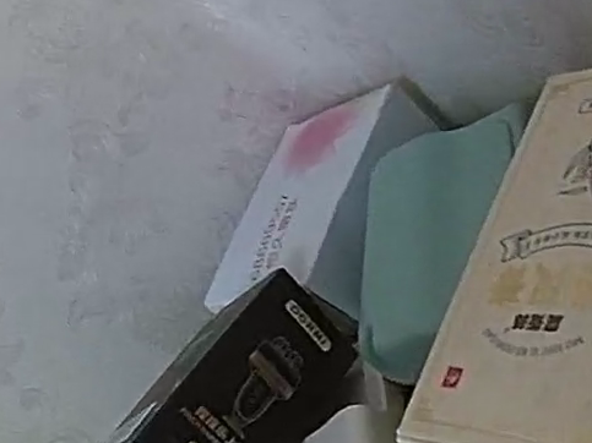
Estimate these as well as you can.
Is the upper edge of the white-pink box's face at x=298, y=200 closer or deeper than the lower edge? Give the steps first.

Normal (right, down, forward): x=-0.73, y=-0.53, z=-0.44
Result: Deeper.

